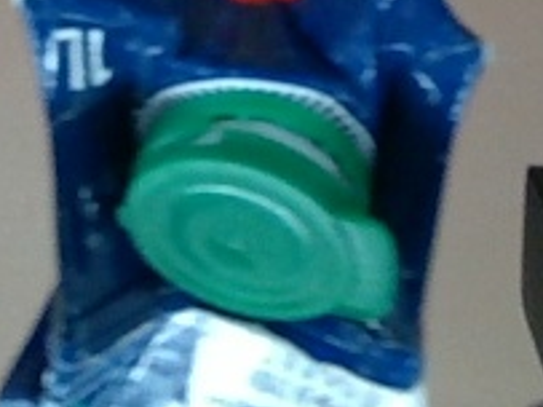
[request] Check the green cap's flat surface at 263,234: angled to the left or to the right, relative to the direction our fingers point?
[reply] left
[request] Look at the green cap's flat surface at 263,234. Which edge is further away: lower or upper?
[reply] lower
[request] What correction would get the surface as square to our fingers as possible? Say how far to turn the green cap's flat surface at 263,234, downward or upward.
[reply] turn it 23° up
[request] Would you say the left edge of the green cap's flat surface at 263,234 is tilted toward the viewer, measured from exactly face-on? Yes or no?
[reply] no
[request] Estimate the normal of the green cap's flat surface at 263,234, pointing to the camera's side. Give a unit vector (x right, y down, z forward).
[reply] x=-0.27, y=0.74, z=-0.61
